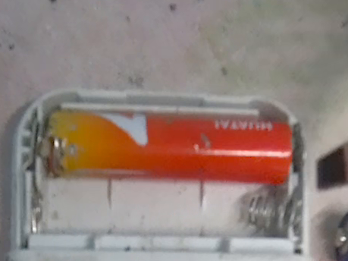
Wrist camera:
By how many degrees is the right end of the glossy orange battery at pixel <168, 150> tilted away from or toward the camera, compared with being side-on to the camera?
4° away from the camera

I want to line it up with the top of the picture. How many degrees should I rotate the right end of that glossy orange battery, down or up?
turn it 2° up

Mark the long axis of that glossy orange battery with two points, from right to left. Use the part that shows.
<293, 155> and <44, 145>

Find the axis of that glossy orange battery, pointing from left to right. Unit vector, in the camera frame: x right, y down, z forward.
x=1.00, y=0.04, z=0.07

